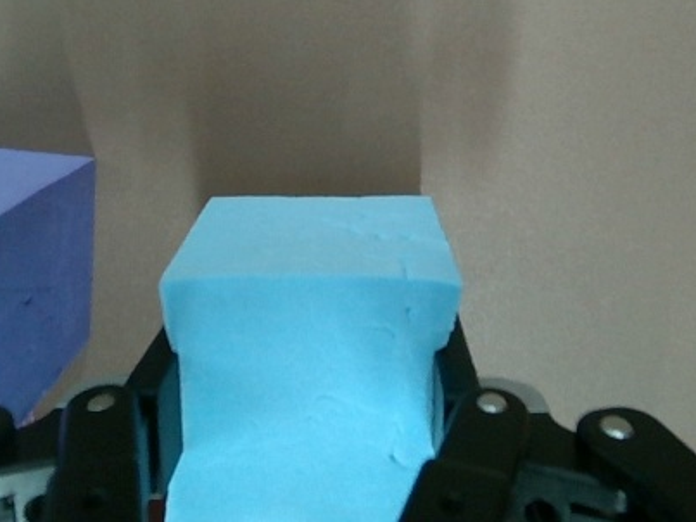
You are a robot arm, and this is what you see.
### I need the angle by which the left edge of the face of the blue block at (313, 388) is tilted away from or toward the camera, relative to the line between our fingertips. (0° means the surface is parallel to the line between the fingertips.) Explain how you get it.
Normal (right, down, forward): x=0.02, y=0.37, z=-0.93
Line between the fingertips: x=1.00, y=-0.02, z=-0.02
Result: 2 degrees toward the camera

